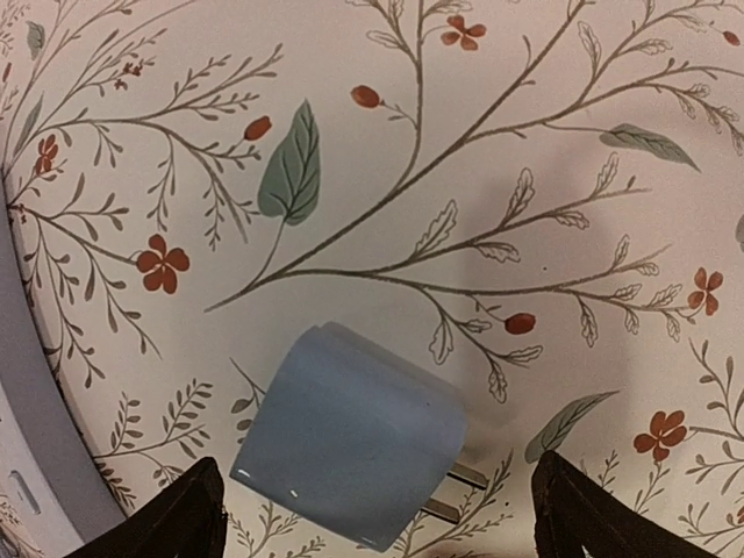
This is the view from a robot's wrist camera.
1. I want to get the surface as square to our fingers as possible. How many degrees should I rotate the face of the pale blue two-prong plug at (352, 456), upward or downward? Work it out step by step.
Normal (right, down, forward): x=-0.12, y=0.03, z=-0.99
Fingers: x=0.00, y=-0.42, z=0.91
Result: Turn it downward by 24°
